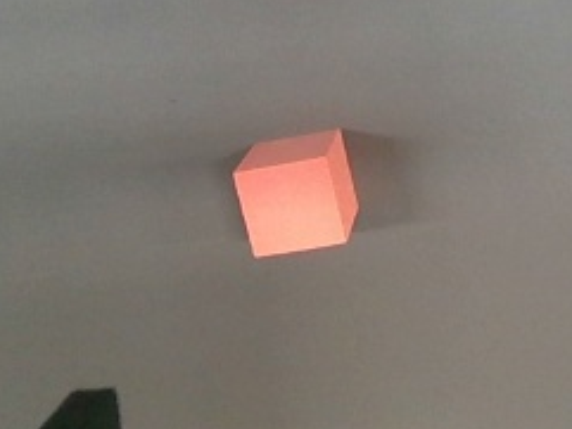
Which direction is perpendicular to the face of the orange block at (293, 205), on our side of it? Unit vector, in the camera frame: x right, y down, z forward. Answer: [-0.20, 0.39, -0.90]
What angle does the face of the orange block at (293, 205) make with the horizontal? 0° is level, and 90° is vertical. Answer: 1 degree
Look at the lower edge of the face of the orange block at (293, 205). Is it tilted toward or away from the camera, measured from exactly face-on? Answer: Away
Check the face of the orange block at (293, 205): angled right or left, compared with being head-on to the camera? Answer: Left
